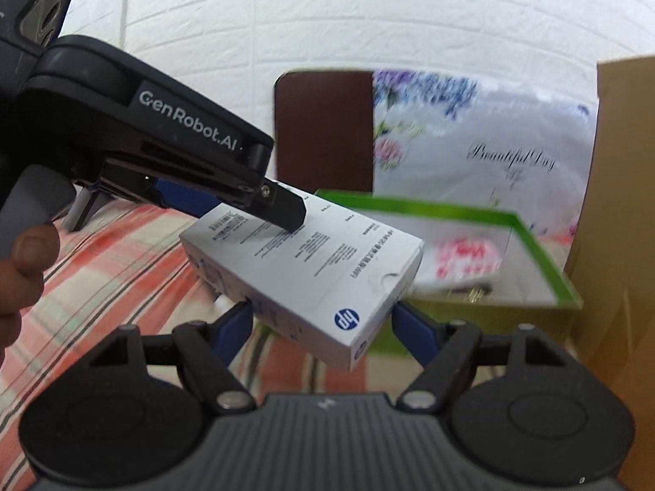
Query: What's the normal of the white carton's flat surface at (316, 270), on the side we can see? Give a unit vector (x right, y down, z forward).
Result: x=-0.04, y=-0.68, z=-0.73
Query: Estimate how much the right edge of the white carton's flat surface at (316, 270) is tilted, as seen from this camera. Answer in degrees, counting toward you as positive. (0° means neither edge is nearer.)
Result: 5
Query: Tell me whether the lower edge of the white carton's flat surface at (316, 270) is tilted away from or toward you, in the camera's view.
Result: toward
